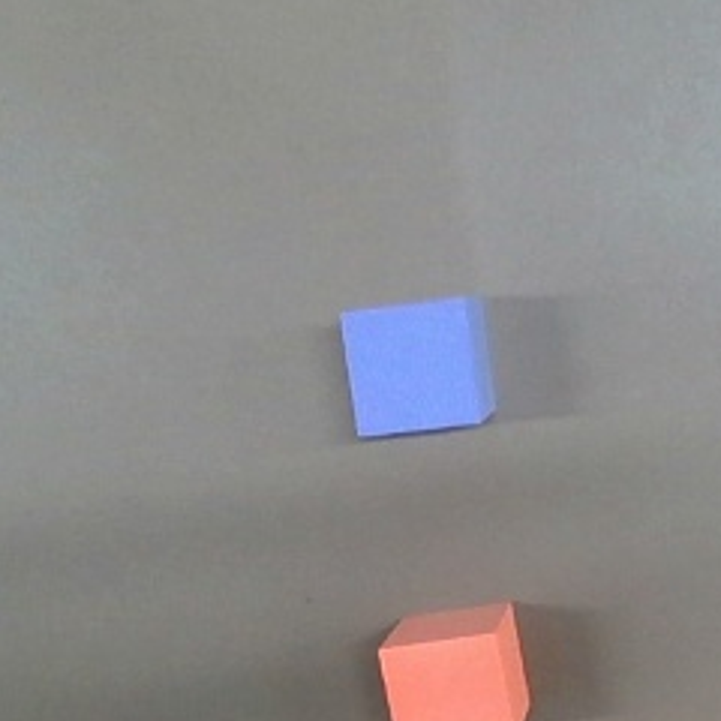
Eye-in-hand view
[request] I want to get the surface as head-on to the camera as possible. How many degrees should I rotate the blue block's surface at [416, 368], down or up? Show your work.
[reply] Normal (right, down, forward): x=-0.26, y=0.07, z=-0.96
Result: turn it up by 5°
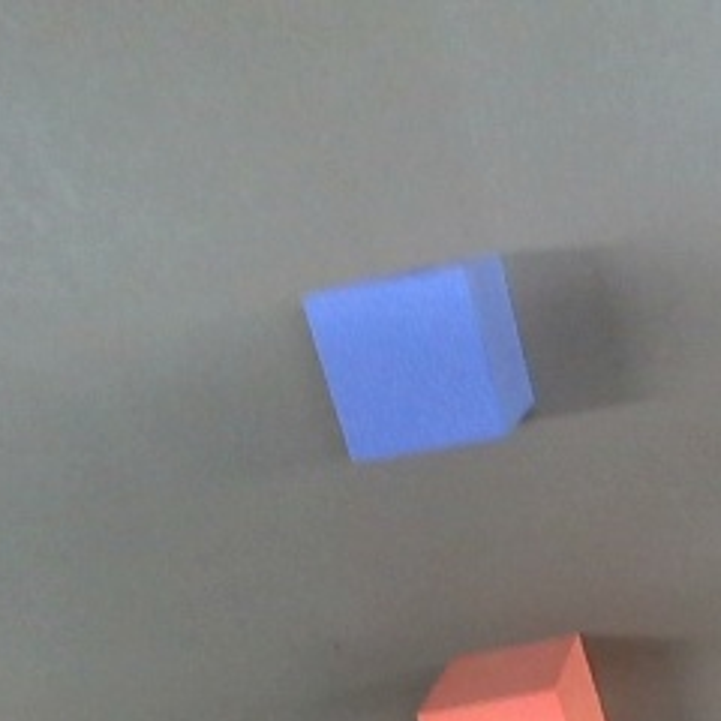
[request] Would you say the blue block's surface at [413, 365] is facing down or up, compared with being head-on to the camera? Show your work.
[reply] Normal (right, down, forward): x=-0.34, y=0.19, z=-0.92
Result: down
